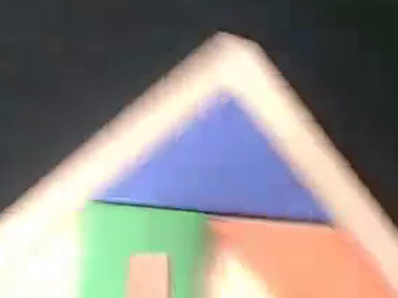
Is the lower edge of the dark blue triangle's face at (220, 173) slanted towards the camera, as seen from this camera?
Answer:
yes
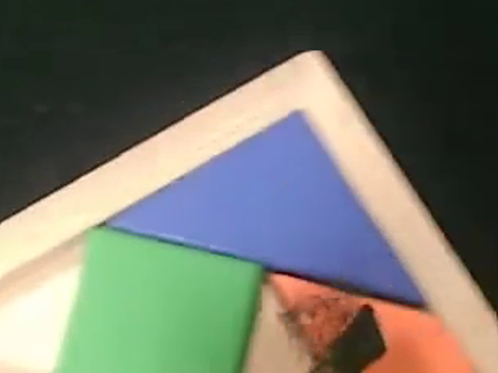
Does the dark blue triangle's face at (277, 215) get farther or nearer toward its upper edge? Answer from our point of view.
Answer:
farther
